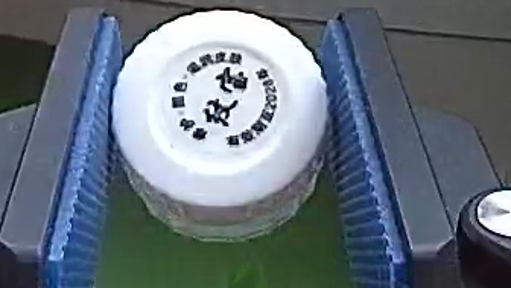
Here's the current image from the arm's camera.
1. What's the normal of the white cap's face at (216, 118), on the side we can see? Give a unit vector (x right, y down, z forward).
(-0.05, -0.19, -0.98)
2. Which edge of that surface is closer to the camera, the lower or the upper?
Lower.
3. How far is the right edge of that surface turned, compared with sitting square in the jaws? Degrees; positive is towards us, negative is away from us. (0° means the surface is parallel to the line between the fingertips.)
6
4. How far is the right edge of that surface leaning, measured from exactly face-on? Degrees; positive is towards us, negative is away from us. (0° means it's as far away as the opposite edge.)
5
